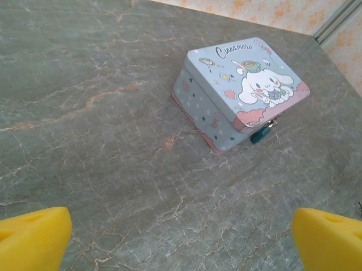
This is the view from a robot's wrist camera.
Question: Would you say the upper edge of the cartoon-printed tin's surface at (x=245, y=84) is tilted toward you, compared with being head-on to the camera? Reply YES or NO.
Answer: NO

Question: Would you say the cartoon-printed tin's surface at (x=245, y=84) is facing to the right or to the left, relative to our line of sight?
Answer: right

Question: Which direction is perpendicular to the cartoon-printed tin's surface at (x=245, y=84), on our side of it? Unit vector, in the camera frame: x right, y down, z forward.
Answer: x=0.35, y=-0.50, z=-0.79

